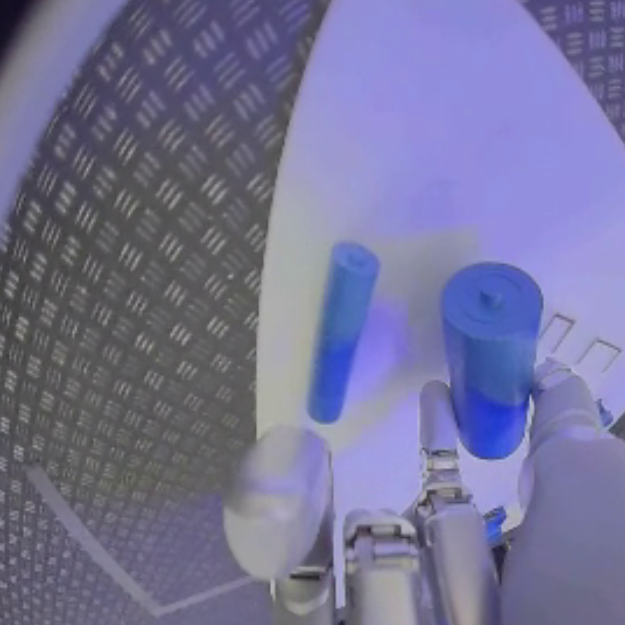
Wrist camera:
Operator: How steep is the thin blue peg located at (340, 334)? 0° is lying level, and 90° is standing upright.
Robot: 1°
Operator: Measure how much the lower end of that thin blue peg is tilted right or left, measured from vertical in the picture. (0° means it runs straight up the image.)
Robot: Left by 13°
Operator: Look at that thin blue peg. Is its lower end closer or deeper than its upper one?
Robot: Deeper
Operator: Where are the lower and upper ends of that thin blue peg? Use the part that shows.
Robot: (323, 423) and (363, 246)
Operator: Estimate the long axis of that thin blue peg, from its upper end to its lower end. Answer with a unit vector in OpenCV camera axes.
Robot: (-0.16, 0.82, 0.55)
